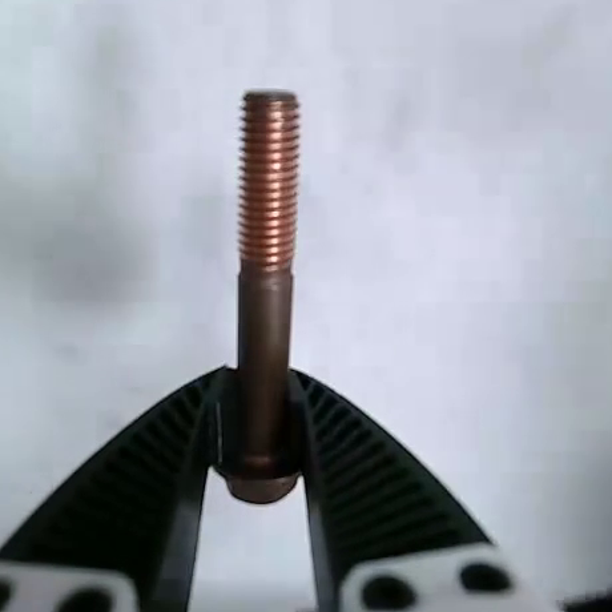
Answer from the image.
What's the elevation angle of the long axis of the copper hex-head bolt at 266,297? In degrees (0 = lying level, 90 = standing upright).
12°
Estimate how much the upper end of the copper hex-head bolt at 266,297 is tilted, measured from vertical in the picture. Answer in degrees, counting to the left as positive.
-1
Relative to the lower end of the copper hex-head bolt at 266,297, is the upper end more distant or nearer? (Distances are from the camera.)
nearer
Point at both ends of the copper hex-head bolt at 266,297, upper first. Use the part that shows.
271,90 and 261,502
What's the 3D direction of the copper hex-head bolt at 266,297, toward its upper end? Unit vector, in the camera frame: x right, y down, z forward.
[0.05, -0.94, -0.35]
